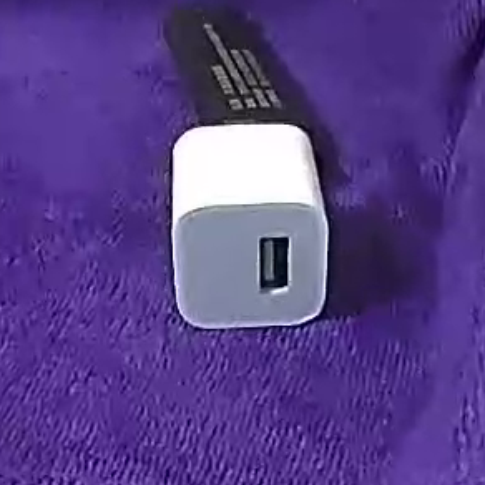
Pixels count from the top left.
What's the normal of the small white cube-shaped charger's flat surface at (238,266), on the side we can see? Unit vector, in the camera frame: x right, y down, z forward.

(0.04, 0.54, -0.84)

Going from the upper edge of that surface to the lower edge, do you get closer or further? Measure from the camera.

further

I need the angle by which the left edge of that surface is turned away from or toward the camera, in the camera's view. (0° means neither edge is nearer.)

toward the camera by 3°

